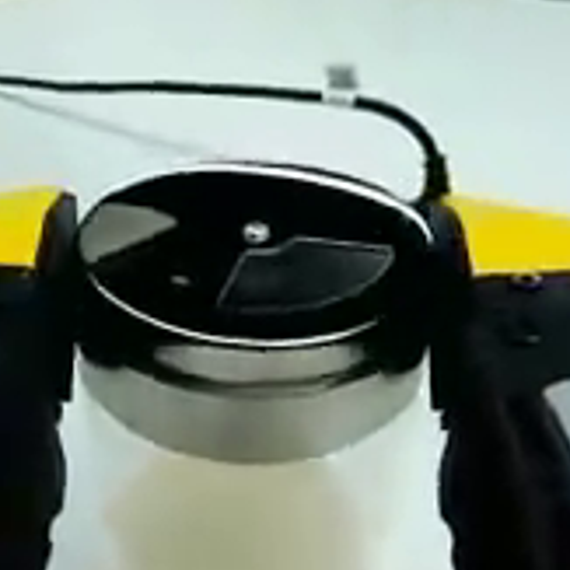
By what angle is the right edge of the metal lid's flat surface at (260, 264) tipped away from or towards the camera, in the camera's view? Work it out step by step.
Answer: Normal (right, down, forward): [0.08, -0.73, -0.68]
Result: 5 degrees away
